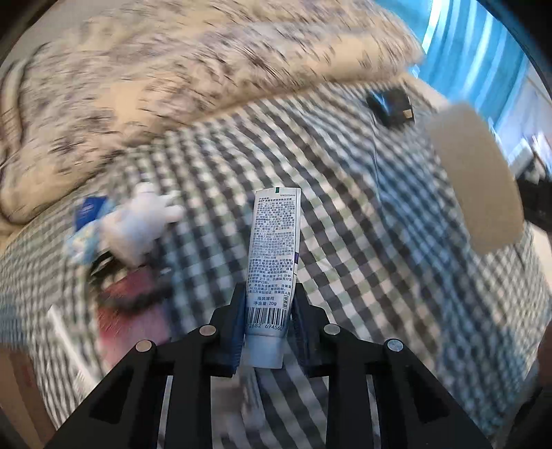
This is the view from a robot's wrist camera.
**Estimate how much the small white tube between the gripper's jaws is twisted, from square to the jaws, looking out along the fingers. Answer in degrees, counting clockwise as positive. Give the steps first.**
Ends: upper (279, 186); lower (261, 368)
Axis, lower to upper (right, down, forward): [0.09, -0.91, 0.40]
Fingers: [-0.05, -0.21, 0.98]
Result: 7

